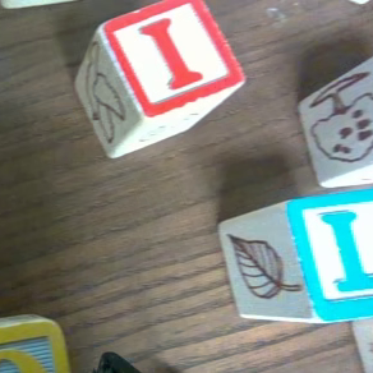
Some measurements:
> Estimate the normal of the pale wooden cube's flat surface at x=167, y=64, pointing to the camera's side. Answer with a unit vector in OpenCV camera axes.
[0.40, -0.21, -0.89]
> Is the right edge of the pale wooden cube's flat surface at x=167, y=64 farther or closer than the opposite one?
farther
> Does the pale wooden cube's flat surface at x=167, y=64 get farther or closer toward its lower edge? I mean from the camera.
closer
